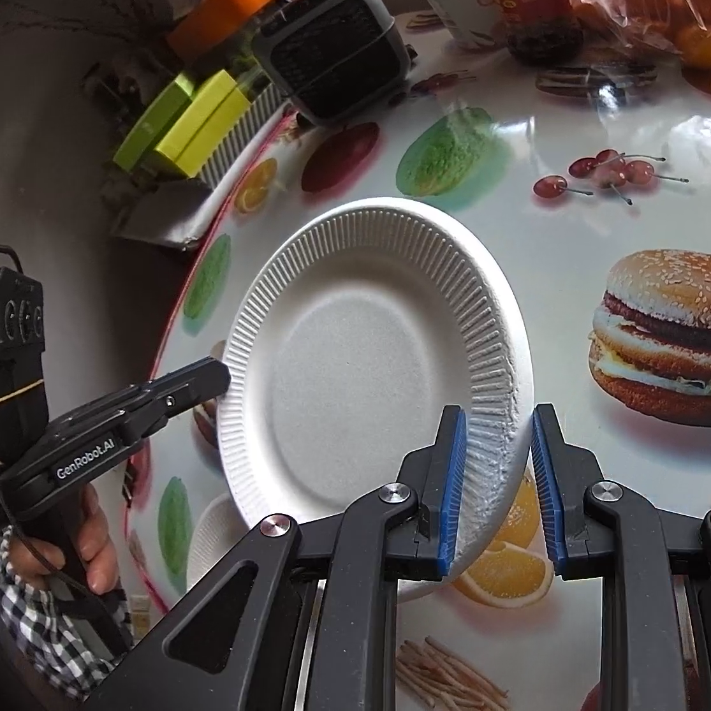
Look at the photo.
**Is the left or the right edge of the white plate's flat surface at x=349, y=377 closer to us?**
The right edge

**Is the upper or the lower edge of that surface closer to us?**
The lower edge

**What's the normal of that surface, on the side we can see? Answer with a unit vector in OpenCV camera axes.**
[-0.65, -0.18, -0.74]

